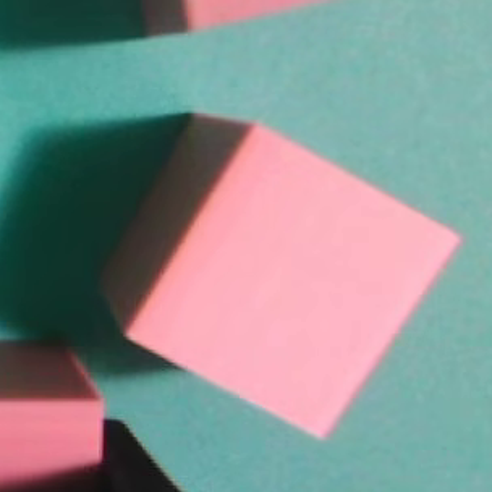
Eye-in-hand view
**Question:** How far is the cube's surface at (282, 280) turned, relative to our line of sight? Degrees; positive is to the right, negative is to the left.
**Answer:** 19

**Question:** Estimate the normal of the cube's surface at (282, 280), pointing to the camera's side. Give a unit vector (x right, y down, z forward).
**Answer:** x=0.28, y=0.21, z=-0.94

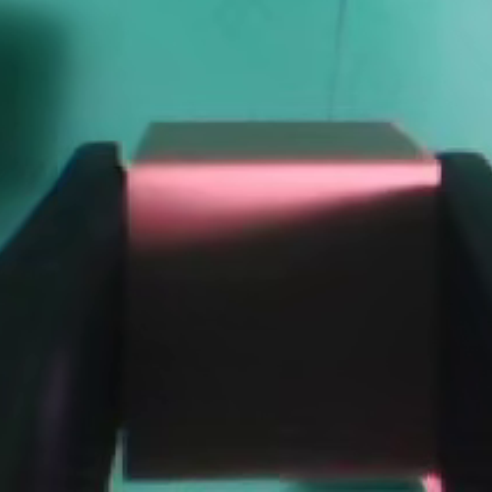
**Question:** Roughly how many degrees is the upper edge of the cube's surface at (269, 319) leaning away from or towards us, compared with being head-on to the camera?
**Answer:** 17 degrees towards us.

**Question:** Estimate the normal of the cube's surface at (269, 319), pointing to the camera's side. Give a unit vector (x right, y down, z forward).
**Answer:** x=0.03, y=0.24, z=-0.97

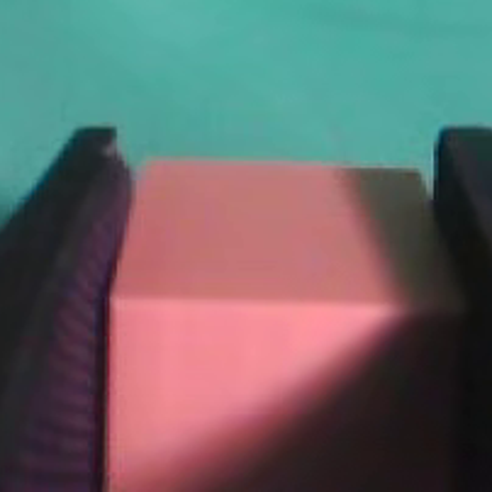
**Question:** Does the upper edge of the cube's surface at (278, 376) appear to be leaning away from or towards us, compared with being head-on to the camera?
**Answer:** Towards us.

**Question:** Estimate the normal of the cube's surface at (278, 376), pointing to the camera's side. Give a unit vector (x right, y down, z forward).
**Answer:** x=0.02, y=0.40, z=-0.92

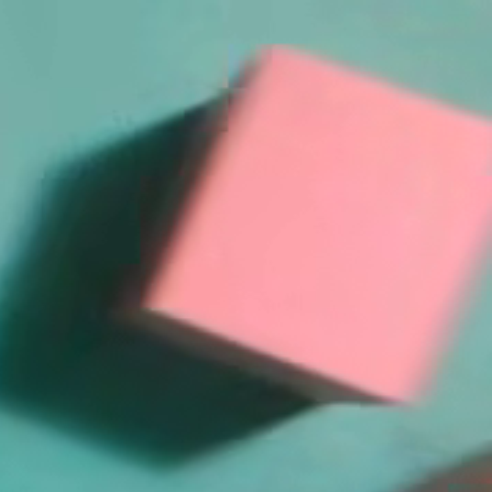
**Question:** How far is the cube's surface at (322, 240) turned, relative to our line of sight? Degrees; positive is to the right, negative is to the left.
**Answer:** 15

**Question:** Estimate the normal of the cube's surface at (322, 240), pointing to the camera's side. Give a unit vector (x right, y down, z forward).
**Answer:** x=0.21, y=-0.08, z=-0.97

